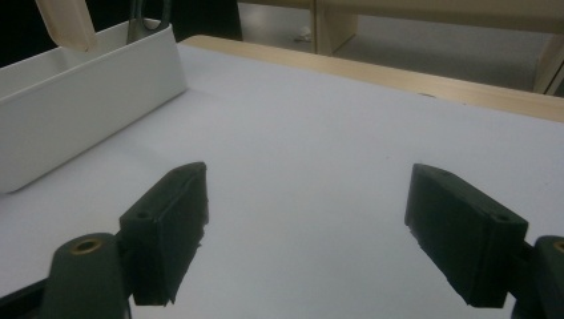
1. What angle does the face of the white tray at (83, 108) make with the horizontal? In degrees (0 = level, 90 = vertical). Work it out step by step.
Normal (right, down, forward): (0.79, 0.38, -0.49)
Up: (-0.10, -0.72, -0.68)
Result: 89°
